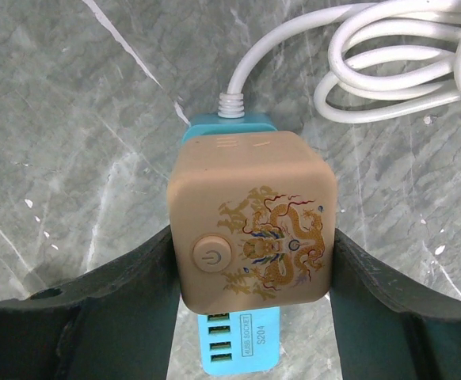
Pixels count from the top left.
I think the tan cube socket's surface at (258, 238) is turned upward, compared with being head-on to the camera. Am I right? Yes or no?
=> no
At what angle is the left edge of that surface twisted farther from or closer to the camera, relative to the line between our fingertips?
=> closer to the camera by 8°
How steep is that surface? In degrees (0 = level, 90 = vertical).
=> 2°
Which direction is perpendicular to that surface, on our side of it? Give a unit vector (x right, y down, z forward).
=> [0.01, 0.32, -0.95]
